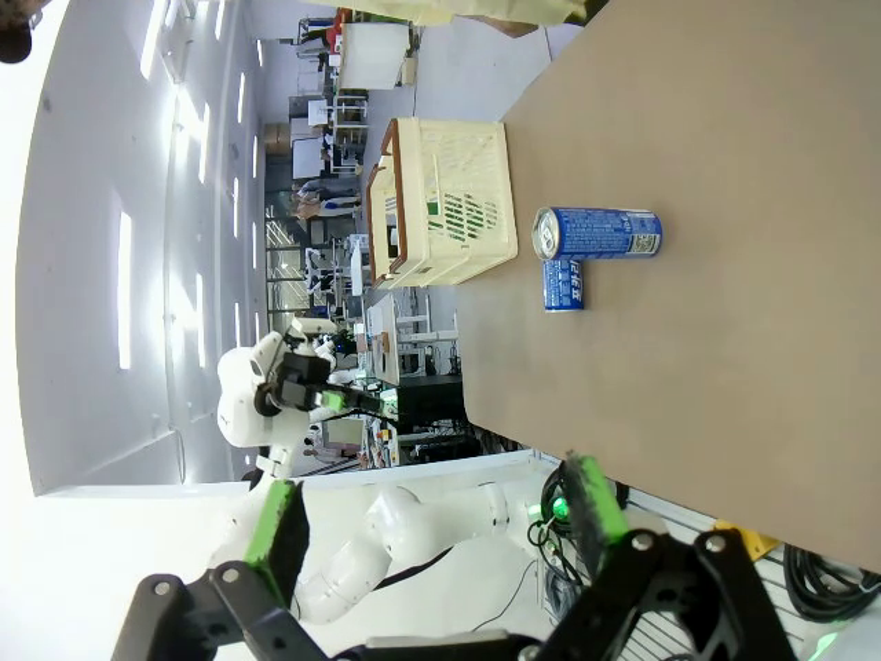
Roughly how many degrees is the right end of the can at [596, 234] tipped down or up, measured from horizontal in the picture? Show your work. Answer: Ends: right [661, 237]; left [532, 233]
Result: 2° down
